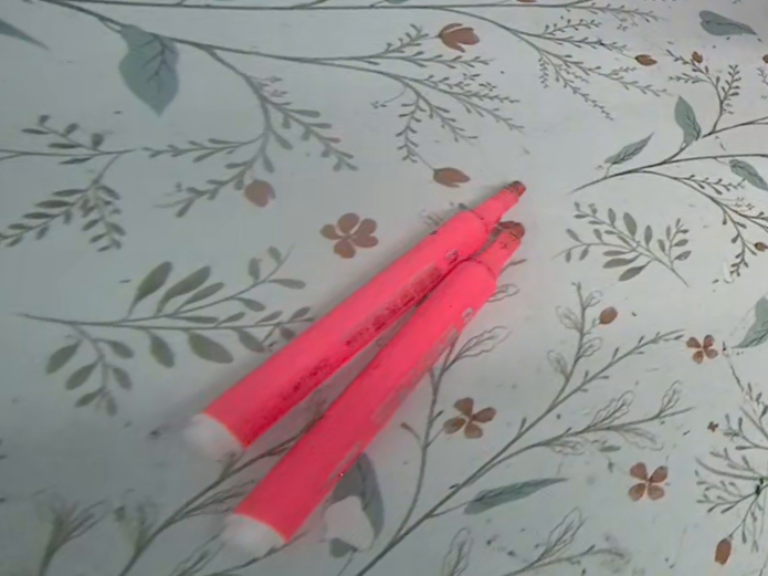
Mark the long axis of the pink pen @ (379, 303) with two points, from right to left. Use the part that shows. (524, 185) and (199, 451)
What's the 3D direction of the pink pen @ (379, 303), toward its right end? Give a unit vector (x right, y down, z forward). (0.70, -0.64, 0.32)
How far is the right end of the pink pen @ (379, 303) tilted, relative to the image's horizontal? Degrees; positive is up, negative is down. 39
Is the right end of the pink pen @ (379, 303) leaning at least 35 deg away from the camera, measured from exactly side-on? nope
